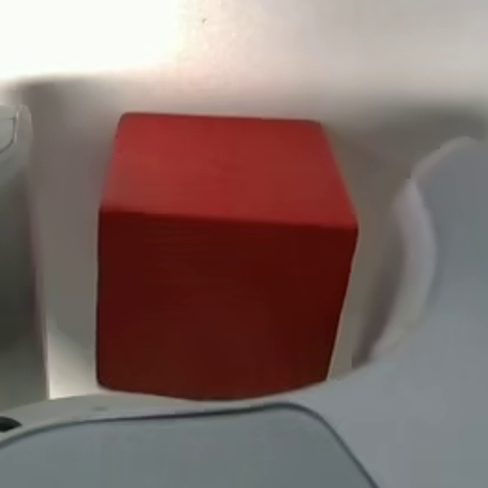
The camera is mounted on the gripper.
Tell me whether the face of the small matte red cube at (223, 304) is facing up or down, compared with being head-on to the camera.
down
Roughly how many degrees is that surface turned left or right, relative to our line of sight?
right by 3°
